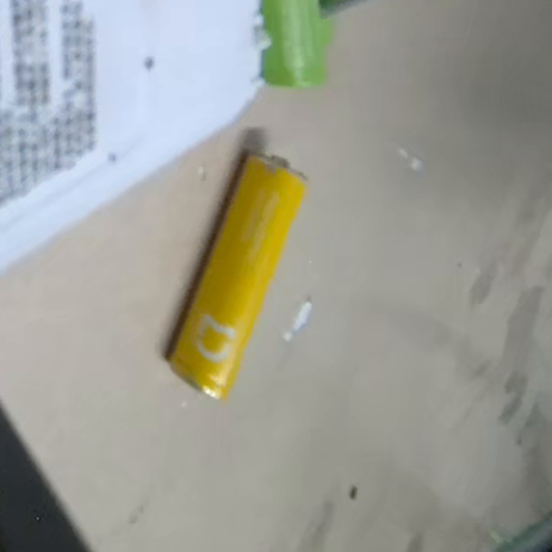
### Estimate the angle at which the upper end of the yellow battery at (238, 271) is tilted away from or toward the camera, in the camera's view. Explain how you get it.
Ends: upper (280, 159); lower (195, 387)
Axis, lower to upper (right, down, forward): (0.41, -0.91, -0.08)
Result: Toward by 5 degrees

